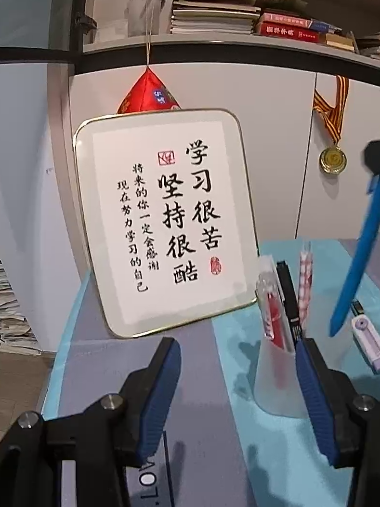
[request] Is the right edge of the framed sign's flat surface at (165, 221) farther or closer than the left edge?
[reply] farther
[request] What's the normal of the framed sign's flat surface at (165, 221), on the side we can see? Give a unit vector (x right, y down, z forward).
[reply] (0.27, 0.07, -0.96)
